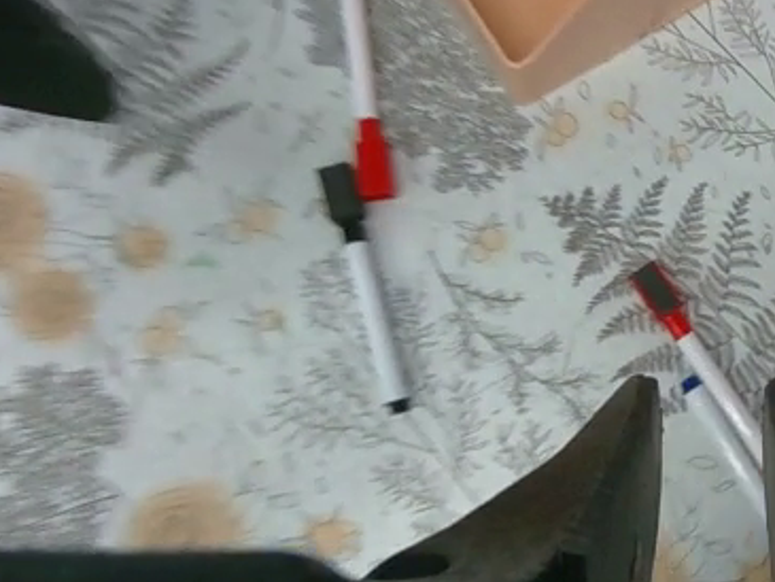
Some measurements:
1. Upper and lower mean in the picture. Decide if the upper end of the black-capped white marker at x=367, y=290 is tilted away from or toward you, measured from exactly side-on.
away from me
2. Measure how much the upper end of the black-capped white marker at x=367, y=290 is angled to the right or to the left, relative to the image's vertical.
to the left by 15°
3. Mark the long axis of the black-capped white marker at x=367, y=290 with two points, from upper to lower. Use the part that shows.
x=335, y=165 and x=399, y=413
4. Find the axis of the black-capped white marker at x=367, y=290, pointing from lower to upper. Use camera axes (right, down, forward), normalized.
[-0.24, -0.95, 0.20]
